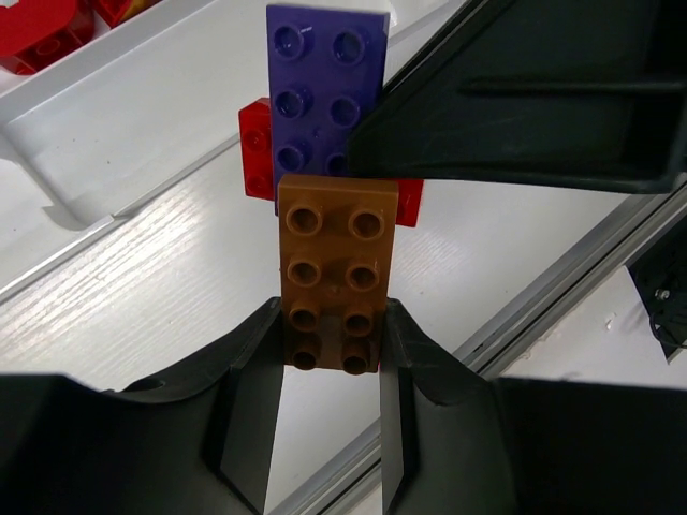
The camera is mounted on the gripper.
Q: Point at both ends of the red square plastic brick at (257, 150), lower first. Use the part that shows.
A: (260, 200) and (254, 98)
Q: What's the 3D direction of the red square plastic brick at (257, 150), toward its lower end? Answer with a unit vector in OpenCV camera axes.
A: (-0.05, 0.85, 0.52)
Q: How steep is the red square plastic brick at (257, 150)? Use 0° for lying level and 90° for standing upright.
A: 23°.
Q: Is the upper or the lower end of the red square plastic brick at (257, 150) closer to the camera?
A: Upper.
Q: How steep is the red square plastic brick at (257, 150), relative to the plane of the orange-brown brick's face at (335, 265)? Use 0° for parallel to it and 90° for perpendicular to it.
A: 7°.
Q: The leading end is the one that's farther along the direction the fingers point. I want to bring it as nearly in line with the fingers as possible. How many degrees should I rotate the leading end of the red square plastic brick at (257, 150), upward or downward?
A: Turn it down by 72°.
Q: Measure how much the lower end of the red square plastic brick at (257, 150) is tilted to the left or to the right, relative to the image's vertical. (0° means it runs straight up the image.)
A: Right by 3°.
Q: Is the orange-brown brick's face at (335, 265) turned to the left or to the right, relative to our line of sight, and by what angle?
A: Left by 5°.
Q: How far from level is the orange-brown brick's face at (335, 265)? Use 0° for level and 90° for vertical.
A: 26°.
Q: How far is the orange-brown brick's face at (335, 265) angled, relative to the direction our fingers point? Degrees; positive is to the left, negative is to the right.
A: 3
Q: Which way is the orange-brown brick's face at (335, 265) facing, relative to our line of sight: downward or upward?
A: Down.
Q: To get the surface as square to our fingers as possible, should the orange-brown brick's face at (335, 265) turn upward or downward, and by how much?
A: Turn it down by 25°.
